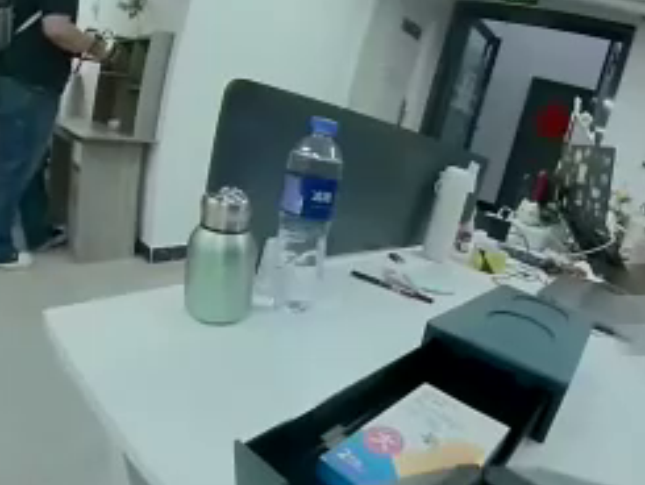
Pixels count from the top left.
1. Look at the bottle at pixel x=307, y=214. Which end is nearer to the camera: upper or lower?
The upper end.
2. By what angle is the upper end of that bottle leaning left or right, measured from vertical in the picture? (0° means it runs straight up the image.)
Right by 7°.
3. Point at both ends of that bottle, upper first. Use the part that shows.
x=322, y=117 and x=297, y=310
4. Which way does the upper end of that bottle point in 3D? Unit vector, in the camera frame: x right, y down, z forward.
[0.12, -0.97, -0.23]
